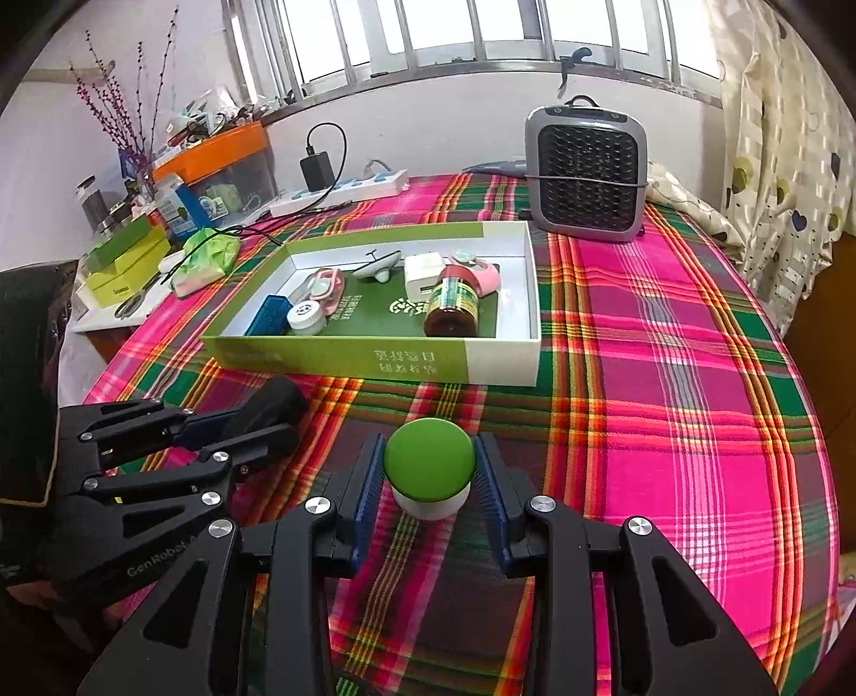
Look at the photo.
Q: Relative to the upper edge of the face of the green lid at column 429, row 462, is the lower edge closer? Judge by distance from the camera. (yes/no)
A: Yes.
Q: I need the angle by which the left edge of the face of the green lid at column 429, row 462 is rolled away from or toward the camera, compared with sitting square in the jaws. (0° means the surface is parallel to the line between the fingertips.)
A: Away by 9 deg.
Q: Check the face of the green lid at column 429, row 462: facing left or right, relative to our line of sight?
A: Left.
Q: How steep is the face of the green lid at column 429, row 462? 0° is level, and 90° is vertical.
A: 6 deg.
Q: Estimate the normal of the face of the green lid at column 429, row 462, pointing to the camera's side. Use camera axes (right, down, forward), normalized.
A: (-0.14, -0.64, -0.75)
